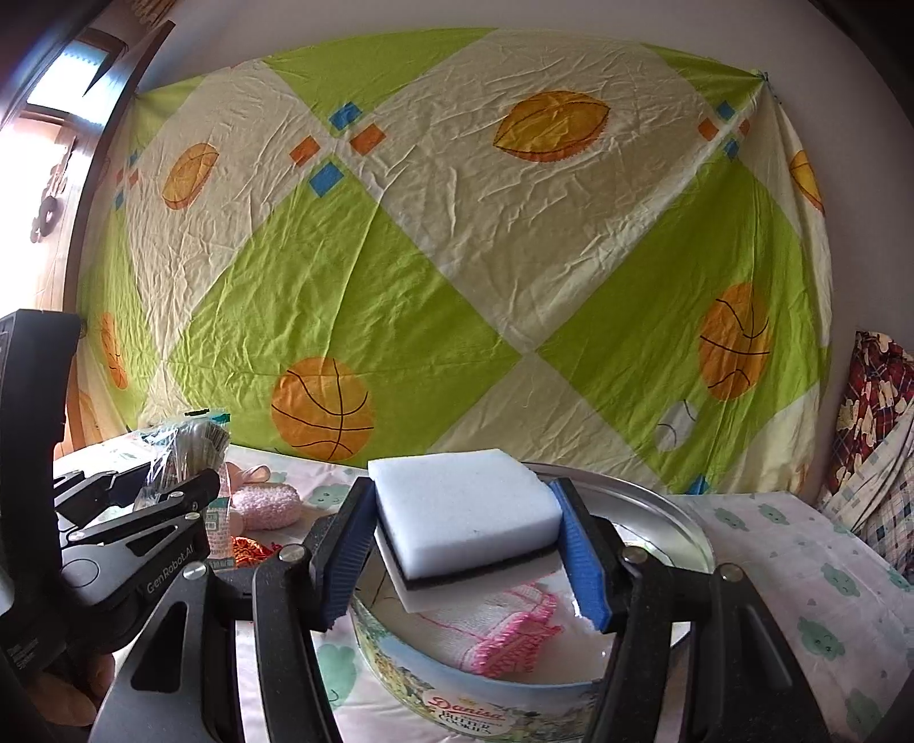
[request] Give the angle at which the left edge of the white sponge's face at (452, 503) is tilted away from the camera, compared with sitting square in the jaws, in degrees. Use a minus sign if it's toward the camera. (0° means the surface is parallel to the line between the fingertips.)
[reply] -3
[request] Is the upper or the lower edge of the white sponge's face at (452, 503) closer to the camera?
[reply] lower
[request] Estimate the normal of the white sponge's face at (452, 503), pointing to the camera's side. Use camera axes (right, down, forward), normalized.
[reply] x=0.05, y=-0.95, z=-0.31
